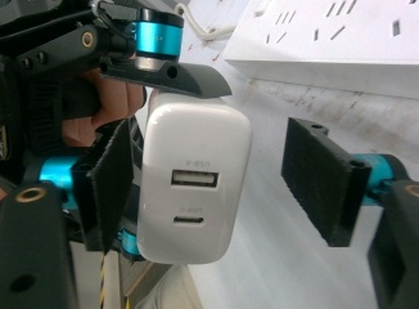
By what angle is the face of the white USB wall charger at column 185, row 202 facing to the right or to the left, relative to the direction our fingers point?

2° to the right

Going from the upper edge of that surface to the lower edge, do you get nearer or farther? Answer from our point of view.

Farther

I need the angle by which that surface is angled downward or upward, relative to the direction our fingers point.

1° downward

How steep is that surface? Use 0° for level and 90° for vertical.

73°

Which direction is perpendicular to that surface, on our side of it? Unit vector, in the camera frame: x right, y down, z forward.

[0.12, 0.32, -0.94]

